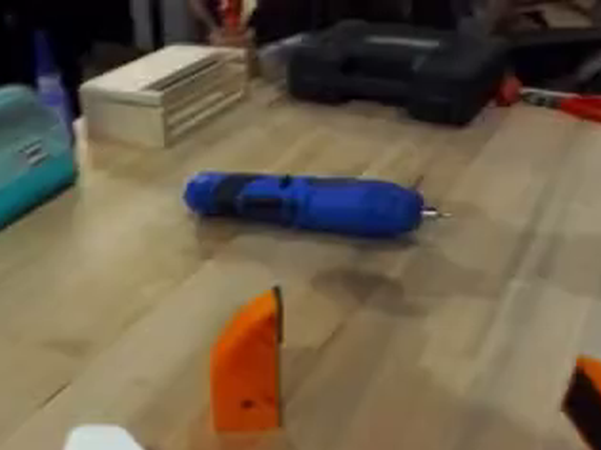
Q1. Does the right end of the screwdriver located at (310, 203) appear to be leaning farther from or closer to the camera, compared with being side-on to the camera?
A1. Closer.

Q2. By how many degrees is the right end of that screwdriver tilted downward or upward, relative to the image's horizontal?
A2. 5° down.

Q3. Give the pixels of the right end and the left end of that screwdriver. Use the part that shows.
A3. (439, 215) and (184, 191)

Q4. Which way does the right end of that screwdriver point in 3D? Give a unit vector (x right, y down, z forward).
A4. [0.97, 0.10, -0.23]

